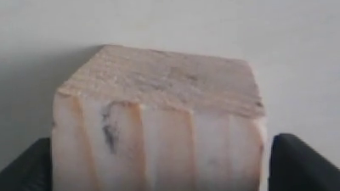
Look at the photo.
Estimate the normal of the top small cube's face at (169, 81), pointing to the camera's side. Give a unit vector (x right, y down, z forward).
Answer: x=0.10, y=-0.92, z=-0.37
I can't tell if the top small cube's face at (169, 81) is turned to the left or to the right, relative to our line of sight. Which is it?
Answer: Right.
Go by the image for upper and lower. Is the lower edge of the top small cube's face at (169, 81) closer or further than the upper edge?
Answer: Closer.
